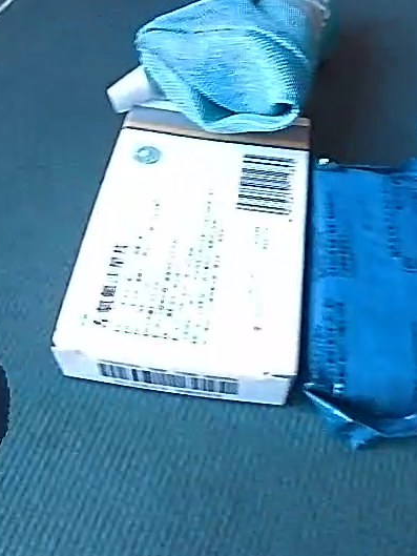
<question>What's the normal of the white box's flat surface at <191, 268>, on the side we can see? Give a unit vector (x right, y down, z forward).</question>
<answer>x=0.03, y=-0.58, z=-0.81</answer>
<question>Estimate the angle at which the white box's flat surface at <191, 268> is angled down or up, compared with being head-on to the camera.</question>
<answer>36° up</answer>
